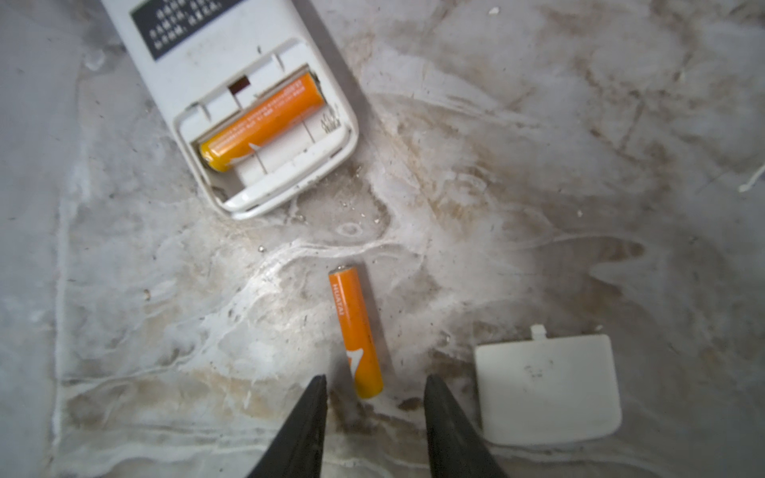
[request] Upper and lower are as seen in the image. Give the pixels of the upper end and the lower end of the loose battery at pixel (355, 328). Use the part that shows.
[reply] (340, 267) and (371, 397)
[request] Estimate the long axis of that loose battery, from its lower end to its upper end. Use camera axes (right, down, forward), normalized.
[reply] [-0.25, -0.97, -0.01]
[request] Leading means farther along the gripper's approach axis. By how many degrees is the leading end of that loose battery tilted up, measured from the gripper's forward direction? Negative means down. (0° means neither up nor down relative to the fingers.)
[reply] 63
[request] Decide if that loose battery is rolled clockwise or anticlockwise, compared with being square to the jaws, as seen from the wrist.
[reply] anticlockwise
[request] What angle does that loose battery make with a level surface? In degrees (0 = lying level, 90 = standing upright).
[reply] 1 degree
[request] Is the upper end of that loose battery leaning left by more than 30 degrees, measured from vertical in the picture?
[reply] no
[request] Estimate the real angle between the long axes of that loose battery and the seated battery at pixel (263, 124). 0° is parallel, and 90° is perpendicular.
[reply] 74 degrees
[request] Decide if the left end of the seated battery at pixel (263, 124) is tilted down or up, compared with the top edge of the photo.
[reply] down
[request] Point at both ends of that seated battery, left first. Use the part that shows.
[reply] (206, 162) and (318, 88)
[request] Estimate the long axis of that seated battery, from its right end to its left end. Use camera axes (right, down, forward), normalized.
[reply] [-0.86, 0.51, 0.02]
